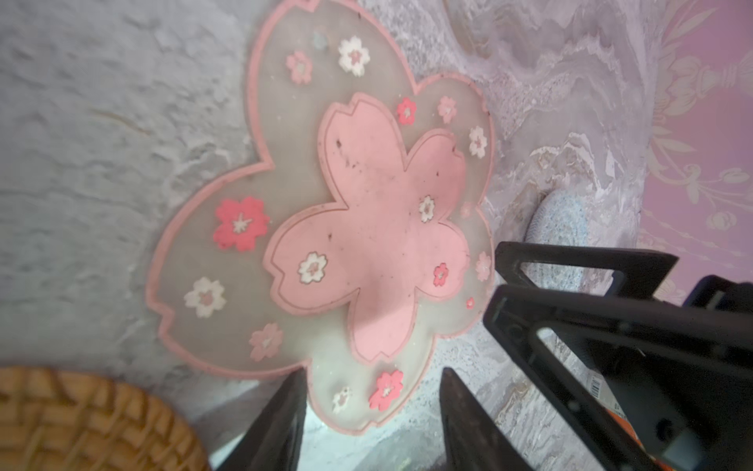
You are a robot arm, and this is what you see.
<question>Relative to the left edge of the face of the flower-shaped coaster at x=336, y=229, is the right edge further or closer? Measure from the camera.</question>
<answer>further</answer>
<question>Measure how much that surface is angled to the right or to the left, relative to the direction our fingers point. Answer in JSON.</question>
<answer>{"direction": "right", "degrees": 35}</answer>
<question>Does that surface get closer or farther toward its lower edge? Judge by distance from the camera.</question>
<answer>farther</answer>
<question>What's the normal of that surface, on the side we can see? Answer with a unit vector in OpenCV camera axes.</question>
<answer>(0.57, 0.15, -0.81)</answer>
